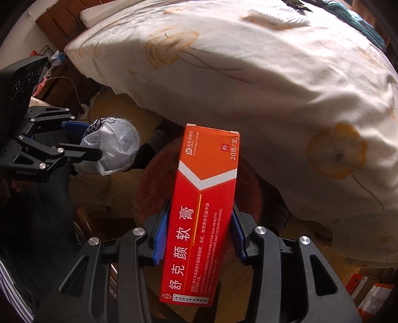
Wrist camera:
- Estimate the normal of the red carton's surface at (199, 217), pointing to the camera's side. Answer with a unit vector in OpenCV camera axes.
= (0.04, -0.23, -0.97)
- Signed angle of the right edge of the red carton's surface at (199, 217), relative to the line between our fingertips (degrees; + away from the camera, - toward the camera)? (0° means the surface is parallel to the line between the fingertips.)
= 1
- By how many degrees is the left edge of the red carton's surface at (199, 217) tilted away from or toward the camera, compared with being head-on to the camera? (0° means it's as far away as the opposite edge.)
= 3 deg toward.
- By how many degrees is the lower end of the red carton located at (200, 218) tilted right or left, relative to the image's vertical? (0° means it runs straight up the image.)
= 8 deg left.
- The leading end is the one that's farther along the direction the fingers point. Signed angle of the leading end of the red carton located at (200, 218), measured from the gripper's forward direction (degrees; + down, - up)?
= -63
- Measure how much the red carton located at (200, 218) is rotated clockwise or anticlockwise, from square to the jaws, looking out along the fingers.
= 9 deg clockwise.
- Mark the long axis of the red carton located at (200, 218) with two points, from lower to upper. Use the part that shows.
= (185, 306) and (212, 127)
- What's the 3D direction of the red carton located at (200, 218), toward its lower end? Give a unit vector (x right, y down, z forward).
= (-0.14, 0.96, -0.23)
